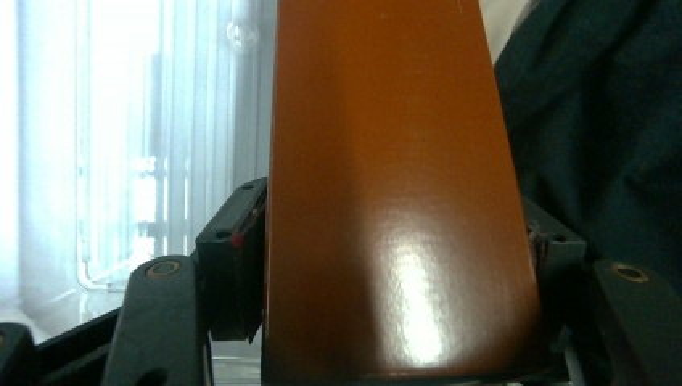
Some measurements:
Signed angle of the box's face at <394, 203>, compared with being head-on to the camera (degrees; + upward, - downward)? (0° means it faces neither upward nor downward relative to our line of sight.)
17
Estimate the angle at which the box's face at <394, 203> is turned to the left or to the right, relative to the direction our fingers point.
3° right
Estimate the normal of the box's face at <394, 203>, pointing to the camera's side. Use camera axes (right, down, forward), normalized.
x=0.04, y=-0.31, z=-0.95
